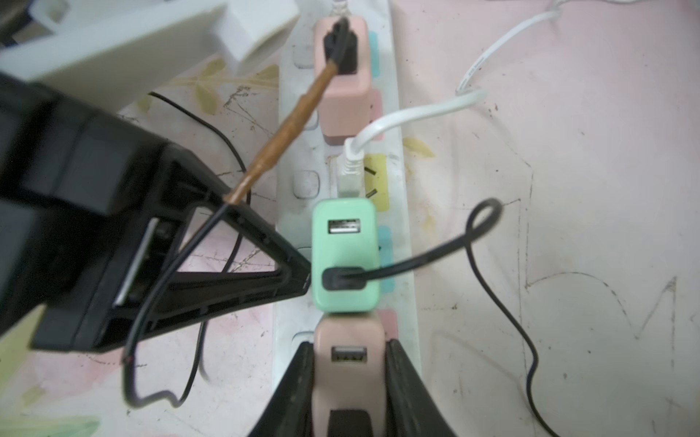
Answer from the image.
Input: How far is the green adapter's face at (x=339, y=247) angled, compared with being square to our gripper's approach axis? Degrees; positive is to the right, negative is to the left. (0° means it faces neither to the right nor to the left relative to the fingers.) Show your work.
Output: Normal (right, down, forward): [-0.11, -0.28, -0.96]
Fingers: [0.00, -0.45, 0.89]
Result: -9
